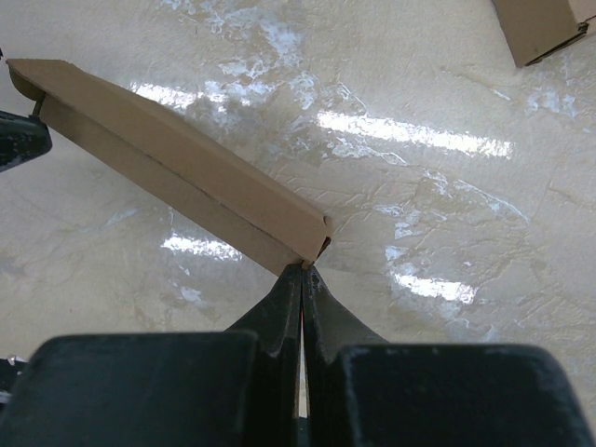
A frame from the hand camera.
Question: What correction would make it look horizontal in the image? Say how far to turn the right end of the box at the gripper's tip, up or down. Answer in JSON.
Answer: {"turn": "up", "degrees": 33}

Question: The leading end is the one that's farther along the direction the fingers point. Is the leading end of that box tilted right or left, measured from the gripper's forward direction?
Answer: Left.

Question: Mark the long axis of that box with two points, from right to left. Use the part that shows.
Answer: (319, 258) and (9, 59)

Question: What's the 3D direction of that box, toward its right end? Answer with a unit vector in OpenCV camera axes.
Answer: (0.84, 0.54, 0.01)

